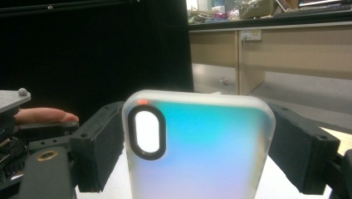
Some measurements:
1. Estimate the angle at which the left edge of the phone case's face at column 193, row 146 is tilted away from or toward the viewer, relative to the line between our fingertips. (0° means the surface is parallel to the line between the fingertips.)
4° away from the viewer
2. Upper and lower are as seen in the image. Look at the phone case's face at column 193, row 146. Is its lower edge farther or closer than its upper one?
Farther
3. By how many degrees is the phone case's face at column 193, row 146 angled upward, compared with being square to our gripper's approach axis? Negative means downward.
-1
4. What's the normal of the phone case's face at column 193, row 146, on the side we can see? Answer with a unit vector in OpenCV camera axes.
(-0.06, 0.32, -0.94)
